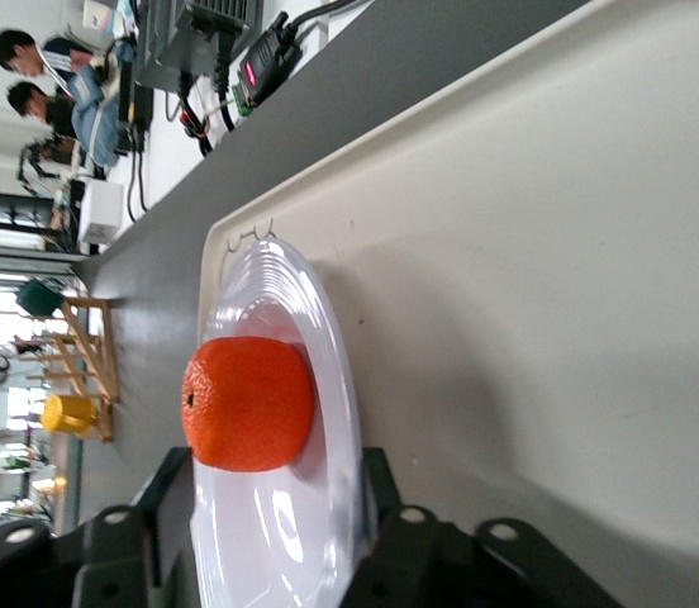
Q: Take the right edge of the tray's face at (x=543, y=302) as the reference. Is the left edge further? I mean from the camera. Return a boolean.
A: True
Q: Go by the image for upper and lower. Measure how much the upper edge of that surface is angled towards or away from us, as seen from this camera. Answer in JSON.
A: {"direction": "away", "degrees": 4}
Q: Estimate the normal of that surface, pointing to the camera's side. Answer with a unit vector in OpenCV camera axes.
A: [-0.82, -0.06, -0.57]
